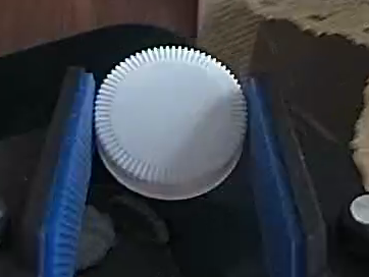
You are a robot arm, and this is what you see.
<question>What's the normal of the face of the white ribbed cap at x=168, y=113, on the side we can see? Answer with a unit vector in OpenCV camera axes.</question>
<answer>x=0.11, y=-0.28, z=-0.95</answer>
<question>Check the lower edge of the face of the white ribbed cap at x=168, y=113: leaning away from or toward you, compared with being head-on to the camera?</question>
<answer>Toward.</answer>
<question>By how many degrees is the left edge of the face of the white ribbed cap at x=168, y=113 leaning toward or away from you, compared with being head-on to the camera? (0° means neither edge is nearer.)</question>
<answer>5 deg toward.</answer>
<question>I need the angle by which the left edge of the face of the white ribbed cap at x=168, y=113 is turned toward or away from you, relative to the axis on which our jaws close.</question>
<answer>4 deg toward.</answer>
